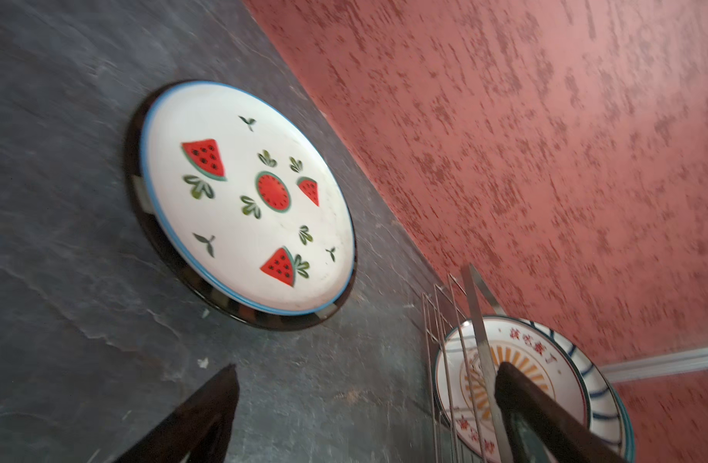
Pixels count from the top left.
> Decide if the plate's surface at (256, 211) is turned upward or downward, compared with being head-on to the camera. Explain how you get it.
Normal (right, down, forward): [0.77, -0.41, -0.48]
Result: up
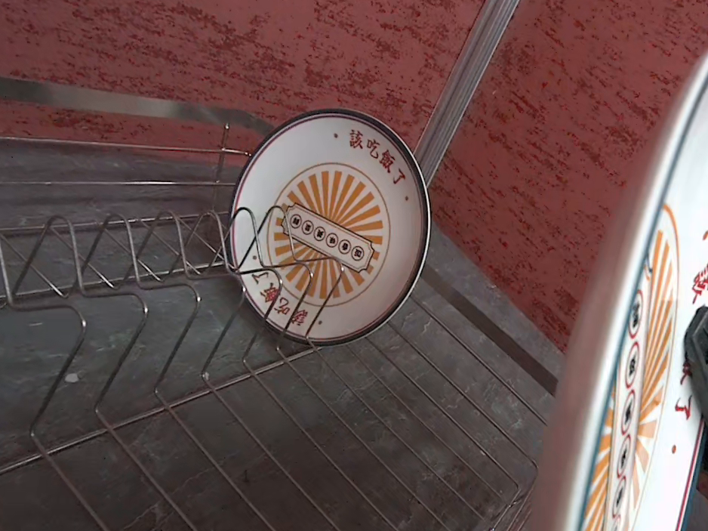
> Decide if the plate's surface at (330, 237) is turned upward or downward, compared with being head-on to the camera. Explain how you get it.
Normal (right, down, forward): [-0.49, -0.12, -0.86]
Result: up
